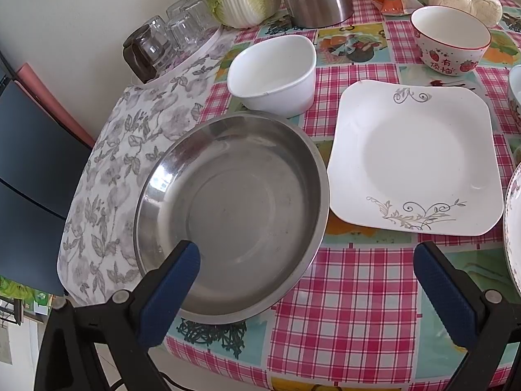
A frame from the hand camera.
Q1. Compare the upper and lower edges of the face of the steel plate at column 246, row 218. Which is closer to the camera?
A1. Lower.

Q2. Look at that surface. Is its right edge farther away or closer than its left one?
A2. Closer.

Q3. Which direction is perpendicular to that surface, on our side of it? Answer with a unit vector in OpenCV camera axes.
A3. x=-0.38, y=-0.40, z=-0.83

